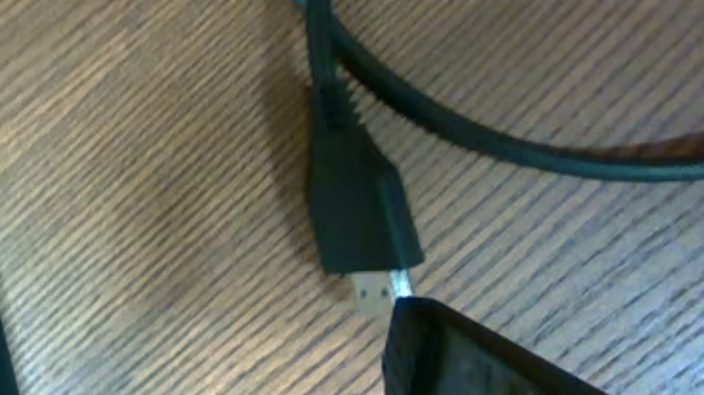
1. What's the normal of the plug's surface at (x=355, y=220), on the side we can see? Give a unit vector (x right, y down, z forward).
[-0.49, 0.03, -0.87]
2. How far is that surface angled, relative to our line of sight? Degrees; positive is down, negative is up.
4
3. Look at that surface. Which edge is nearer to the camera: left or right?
the right edge
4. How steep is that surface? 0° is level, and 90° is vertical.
39 degrees
